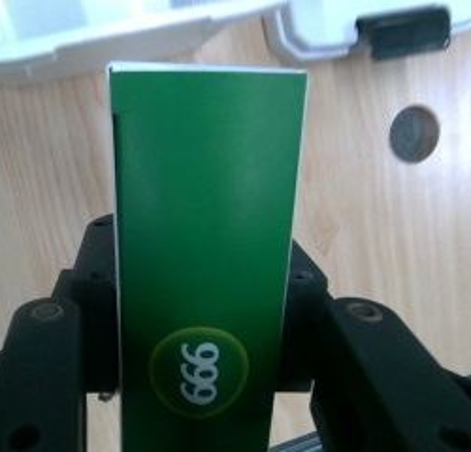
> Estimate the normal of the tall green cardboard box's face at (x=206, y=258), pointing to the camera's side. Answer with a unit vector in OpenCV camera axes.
[0.22, 0.29, -0.93]
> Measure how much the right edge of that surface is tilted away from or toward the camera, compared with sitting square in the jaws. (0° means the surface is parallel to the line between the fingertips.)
away by 1 degree
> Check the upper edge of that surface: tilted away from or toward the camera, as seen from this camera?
toward
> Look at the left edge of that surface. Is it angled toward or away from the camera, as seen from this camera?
toward
